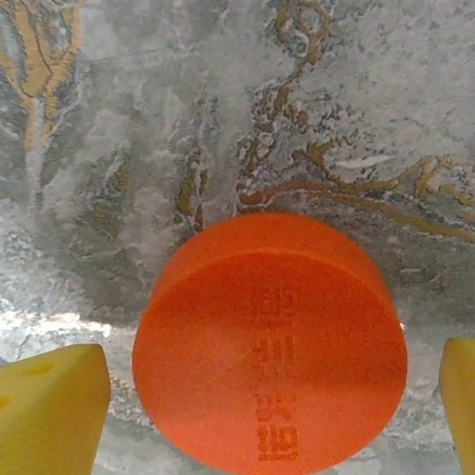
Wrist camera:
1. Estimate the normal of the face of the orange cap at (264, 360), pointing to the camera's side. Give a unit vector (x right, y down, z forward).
(-0.07, 0.38, -0.92)
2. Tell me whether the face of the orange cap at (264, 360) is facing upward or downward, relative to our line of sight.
downward
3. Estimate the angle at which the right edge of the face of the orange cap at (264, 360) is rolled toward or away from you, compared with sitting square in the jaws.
1 degree toward me
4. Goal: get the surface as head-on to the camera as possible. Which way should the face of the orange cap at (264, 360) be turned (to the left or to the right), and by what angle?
turn it 1 degree to the right
